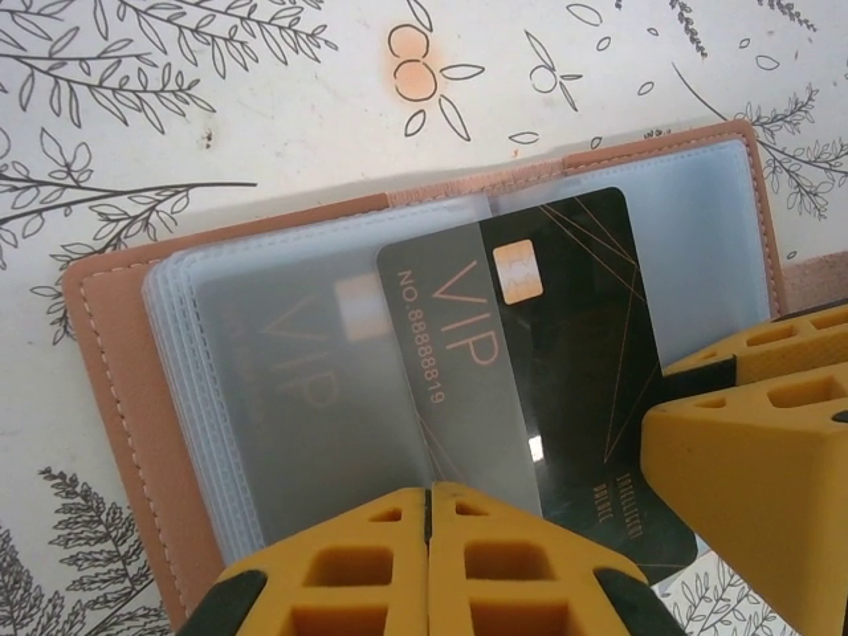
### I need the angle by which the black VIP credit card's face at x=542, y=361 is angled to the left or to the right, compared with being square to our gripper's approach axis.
To the right by 20°.

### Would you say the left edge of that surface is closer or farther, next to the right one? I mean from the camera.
Closer.

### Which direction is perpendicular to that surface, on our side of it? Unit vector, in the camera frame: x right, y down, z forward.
(0.31, 0.03, -0.95)

